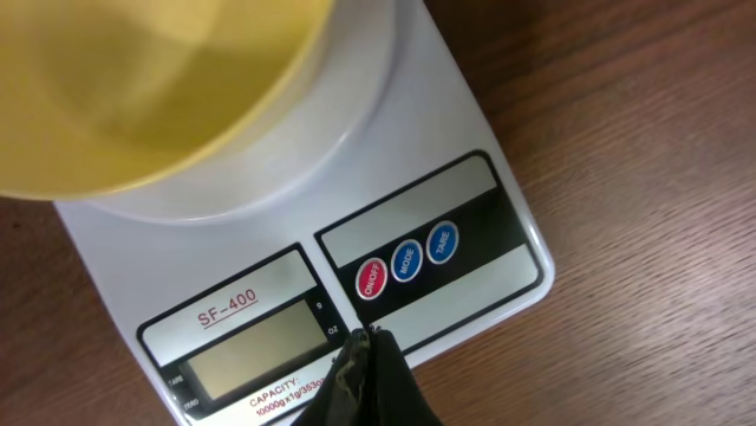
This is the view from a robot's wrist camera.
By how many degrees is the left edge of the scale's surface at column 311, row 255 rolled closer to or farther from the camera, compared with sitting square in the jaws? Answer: closer to the camera by 2°
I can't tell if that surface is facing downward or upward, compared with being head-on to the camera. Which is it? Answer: downward
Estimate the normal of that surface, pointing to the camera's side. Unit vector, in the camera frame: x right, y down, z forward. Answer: x=0.03, y=0.08, z=-1.00
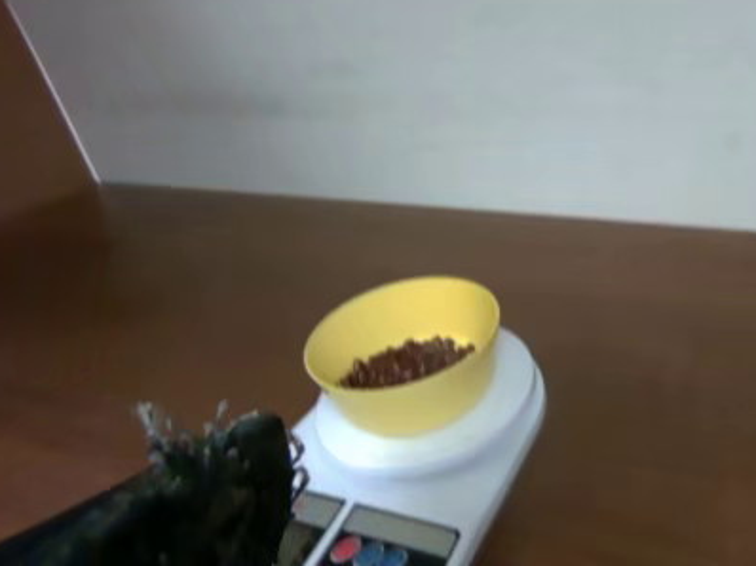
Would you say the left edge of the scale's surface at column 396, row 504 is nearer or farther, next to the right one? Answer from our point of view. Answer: farther
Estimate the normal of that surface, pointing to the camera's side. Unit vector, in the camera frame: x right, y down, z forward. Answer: x=-0.27, y=-0.80, z=-0.54
